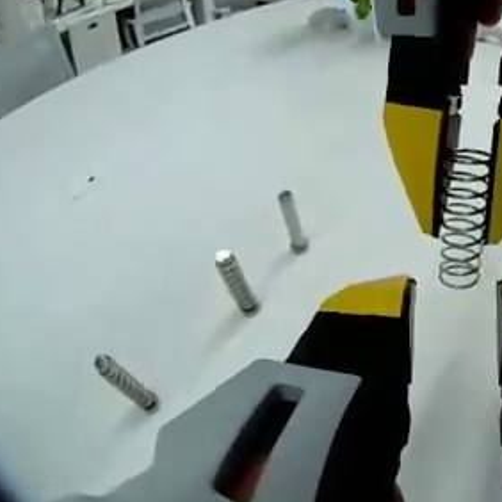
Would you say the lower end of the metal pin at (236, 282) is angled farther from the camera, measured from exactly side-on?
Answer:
yes
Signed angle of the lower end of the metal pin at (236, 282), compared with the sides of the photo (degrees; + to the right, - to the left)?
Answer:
27
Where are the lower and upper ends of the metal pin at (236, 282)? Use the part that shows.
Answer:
(252, 312) and (220, 251)
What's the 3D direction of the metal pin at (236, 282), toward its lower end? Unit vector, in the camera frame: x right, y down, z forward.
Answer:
(0.26, 0.69, 0.68)
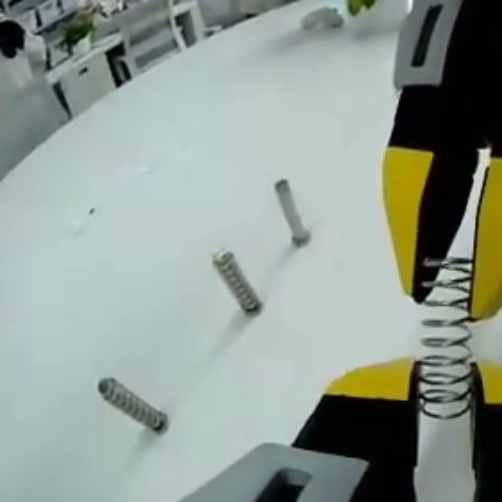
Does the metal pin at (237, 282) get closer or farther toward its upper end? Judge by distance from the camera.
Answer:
closer
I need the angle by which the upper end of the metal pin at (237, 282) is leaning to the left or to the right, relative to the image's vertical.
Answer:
32 degrees to the left
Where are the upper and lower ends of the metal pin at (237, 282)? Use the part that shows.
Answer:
(218, 251) and (257, 313)
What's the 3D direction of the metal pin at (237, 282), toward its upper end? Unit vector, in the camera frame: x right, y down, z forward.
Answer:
(-0.35, -0.67, -0.65)
